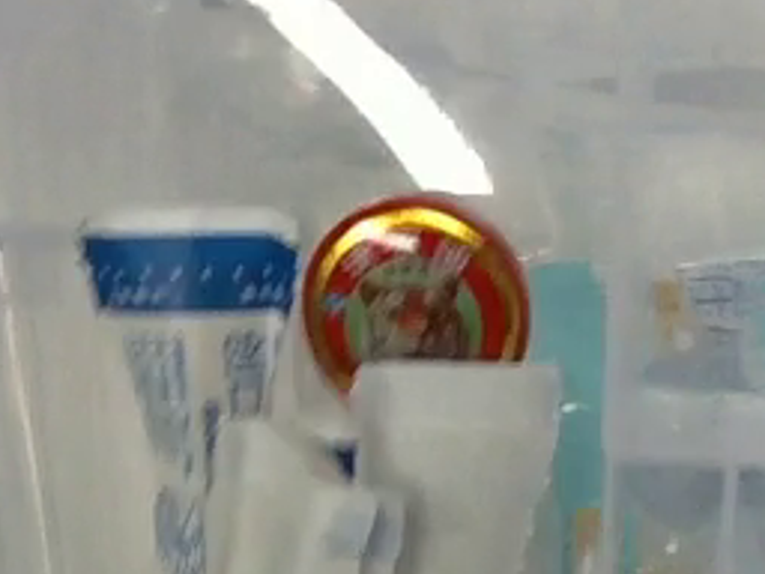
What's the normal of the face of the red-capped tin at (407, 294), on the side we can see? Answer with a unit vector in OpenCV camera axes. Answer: (-0.09, 0.06, -0.99)
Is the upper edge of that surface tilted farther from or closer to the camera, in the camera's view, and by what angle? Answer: 4 degrees closer to the camera.
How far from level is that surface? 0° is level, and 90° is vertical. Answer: 7 degrees.
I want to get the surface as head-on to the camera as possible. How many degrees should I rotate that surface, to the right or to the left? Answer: Turn it 4 degrees to the right.
